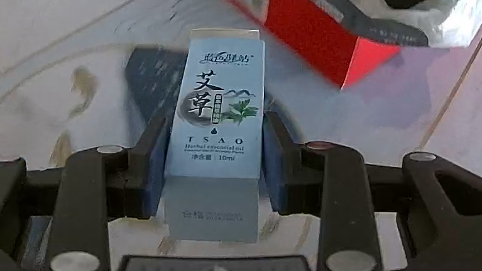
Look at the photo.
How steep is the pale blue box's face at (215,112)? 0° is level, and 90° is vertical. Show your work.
Normal (right, down, forward): [-0.02, -0.67, -0.74]
Up: [0.08, -0.60, -0.80]
Result: 8°
